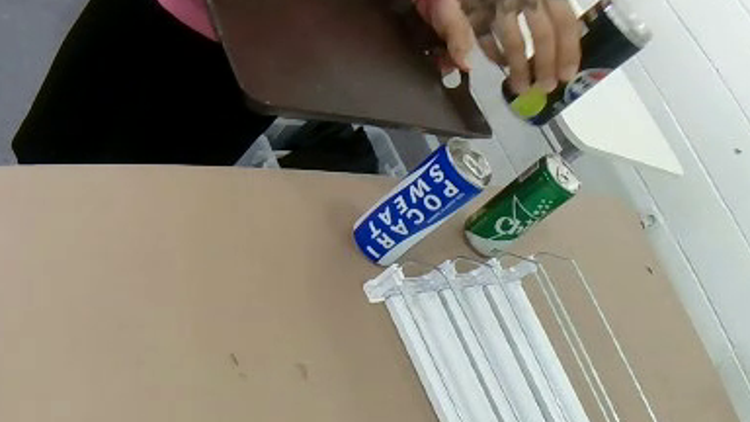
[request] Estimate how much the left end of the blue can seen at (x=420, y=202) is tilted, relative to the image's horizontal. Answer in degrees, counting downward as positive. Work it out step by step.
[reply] Ends: left (x=362, y=252); right (x=480, y=153)
Result: 40
